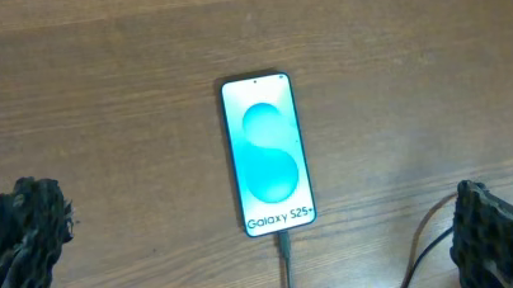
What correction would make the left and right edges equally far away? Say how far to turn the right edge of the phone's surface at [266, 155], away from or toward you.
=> Turn it 12° toward me.
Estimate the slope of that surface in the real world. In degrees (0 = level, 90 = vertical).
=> 1°.
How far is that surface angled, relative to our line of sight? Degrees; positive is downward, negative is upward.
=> 2
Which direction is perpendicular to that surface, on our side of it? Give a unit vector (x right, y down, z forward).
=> [0.18, 0.02, -0.98]
